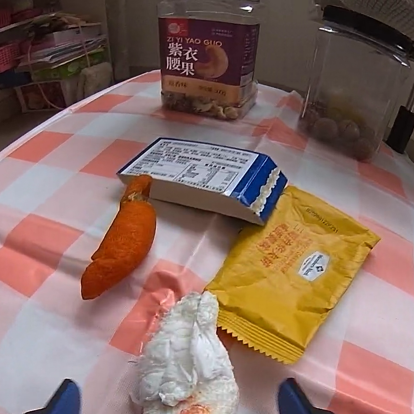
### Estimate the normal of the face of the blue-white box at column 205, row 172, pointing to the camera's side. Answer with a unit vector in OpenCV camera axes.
(-0.06, -0.77, -0.63)

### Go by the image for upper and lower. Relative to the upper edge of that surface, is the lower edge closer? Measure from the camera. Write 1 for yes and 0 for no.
1

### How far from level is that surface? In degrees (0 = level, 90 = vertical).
8°.

